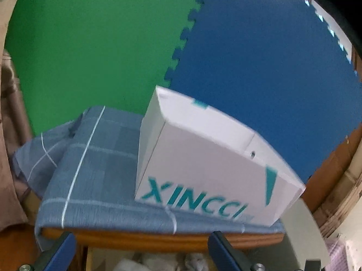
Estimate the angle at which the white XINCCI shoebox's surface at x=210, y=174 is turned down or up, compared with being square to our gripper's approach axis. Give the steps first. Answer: Normal (right, down, forward): x=0.13, y=0.44, z=-0.89
Fingers: x=-0.24, y=0.02, z=0.97
Result: 28 degrees down
